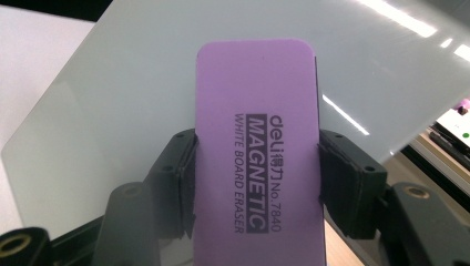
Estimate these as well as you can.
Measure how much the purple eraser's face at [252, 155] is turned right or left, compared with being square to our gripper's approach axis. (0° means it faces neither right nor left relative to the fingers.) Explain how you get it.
Normal (right, down, forward): [-0.06, -0.15, -0.99]
Fingers: [-0.01, -0.30, 0.96]
Result: 5 deg left.
